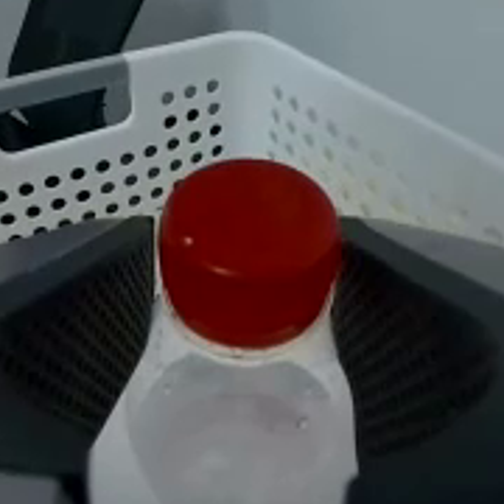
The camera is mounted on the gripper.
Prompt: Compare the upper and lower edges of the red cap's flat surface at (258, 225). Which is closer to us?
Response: lower

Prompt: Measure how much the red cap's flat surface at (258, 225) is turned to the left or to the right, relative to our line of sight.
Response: 2 degrees right

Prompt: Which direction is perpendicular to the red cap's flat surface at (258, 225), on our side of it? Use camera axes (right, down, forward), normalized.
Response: [0.02, -0.34, -0.94]

